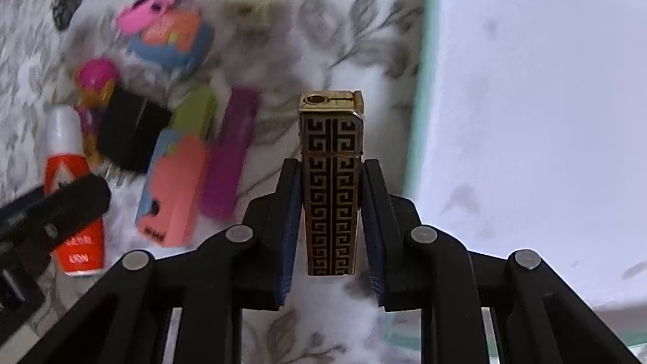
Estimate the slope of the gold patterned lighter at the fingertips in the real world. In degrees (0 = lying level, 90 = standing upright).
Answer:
42 deg
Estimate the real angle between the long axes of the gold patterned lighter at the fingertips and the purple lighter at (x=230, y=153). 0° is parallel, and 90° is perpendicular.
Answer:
43 deg
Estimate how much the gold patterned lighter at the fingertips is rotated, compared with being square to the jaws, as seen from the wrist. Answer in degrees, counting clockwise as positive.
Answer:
0
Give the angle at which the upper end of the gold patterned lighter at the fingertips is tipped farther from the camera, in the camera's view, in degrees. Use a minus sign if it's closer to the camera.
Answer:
-43
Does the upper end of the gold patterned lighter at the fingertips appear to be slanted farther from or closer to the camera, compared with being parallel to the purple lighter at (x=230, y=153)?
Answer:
closer
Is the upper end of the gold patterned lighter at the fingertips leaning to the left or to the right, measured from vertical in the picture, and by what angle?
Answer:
1 deg right
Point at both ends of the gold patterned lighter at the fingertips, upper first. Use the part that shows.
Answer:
(x=334, y=90) and (x=329, y=275)
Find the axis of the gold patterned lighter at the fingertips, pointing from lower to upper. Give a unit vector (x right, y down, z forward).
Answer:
(0.01, -0.78, -0.63)
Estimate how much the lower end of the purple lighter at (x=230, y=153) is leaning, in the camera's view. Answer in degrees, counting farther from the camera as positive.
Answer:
-4
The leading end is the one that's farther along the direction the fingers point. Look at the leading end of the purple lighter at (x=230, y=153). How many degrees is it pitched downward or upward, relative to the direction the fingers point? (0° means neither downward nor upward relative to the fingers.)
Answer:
55 deg up
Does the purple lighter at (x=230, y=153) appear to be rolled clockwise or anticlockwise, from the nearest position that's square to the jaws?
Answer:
clockwise
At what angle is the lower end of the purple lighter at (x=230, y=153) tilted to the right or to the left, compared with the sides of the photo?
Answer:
15 deg left
